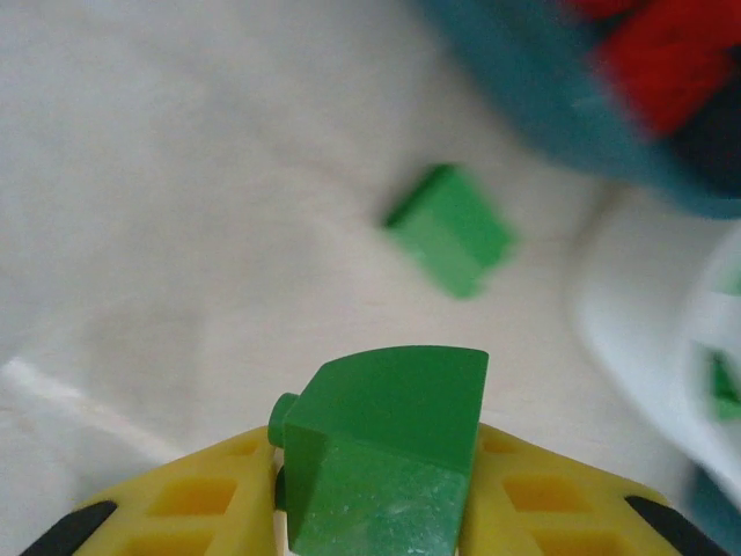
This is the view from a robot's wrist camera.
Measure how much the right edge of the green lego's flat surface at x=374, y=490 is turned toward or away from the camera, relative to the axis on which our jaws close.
17° toward
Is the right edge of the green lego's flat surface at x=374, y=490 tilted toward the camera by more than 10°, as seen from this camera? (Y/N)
Y
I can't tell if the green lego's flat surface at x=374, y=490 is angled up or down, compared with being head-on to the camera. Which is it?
down
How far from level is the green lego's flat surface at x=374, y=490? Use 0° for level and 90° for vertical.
35°
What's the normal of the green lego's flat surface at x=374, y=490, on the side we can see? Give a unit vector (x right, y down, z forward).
[-0.29, 0.21, -0.94]
